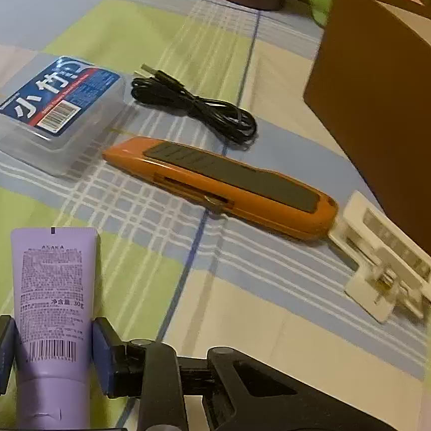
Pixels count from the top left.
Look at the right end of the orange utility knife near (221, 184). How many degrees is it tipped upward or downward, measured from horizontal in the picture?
down by 19 degrees
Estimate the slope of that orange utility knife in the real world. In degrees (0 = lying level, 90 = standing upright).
4 degrees
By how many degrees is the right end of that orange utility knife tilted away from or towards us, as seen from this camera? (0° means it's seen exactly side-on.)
towards by 1 degree
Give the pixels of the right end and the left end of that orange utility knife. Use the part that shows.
(333, 227) and (105, 147)
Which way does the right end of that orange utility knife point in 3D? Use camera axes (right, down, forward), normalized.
(0.94, 0.33, 0.00)
